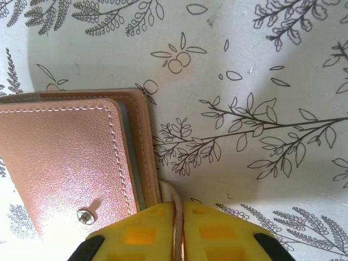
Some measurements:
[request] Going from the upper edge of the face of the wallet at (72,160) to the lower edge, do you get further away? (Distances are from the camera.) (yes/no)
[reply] Yes
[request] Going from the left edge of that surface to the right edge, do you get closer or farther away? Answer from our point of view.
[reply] Closer
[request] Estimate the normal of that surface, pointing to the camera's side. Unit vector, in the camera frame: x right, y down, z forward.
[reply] (-0.25, 0.38, -0.89)
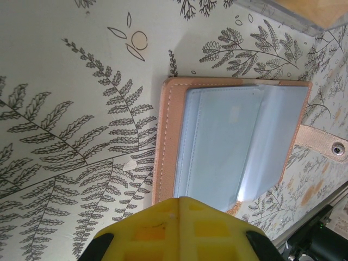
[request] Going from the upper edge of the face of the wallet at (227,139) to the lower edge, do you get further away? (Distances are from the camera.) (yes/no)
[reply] Yes
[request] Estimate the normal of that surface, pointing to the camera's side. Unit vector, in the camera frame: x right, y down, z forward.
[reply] (0.57, 0.33, -0.75)
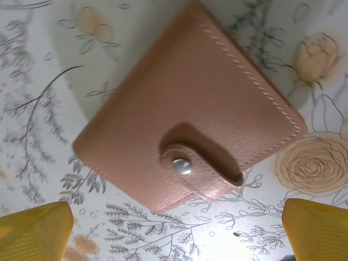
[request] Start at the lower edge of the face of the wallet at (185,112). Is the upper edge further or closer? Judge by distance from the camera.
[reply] Closer
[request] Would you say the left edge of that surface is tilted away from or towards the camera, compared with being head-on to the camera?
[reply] Away
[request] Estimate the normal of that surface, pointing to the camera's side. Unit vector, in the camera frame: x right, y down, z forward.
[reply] (-0.19, 0.53, -0.83)
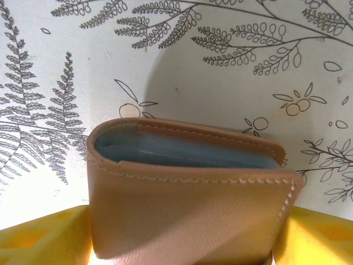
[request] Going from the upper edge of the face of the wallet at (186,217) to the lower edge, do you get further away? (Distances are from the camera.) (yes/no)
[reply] Yes
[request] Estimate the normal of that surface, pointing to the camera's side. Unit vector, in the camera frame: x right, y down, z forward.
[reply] (-0.07, 0.44, -0.89)
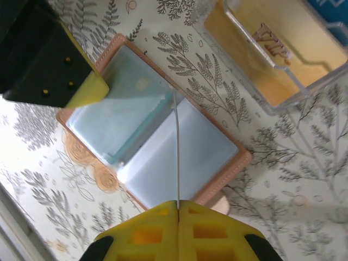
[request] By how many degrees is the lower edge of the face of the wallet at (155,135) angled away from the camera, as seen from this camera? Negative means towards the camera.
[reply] 7
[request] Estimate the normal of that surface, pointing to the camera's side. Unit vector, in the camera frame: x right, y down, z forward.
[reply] (-0.20, 0.10, -0.98)
